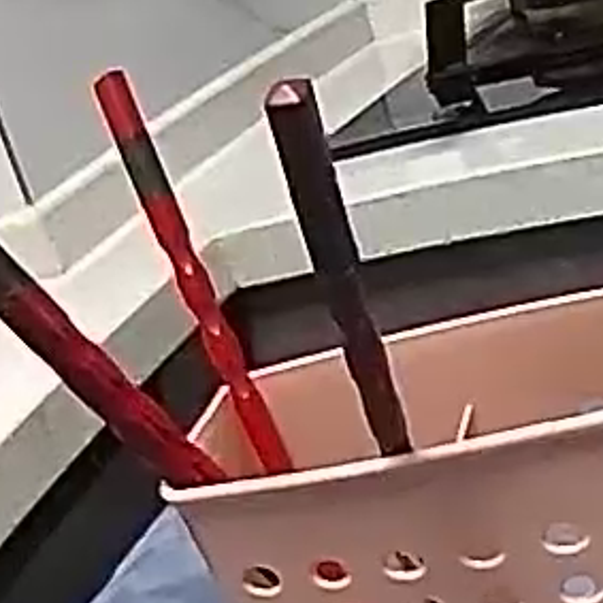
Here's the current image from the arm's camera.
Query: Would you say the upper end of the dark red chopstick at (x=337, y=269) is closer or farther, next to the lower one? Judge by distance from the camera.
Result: Closer.
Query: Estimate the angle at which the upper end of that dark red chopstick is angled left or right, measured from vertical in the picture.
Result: Left by 17°.
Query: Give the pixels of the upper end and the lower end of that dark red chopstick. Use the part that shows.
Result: (x=283, y=81) and (x=397, y=457)
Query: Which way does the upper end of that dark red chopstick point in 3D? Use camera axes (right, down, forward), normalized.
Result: x=-0.26, y=-0.70, z=-0.67
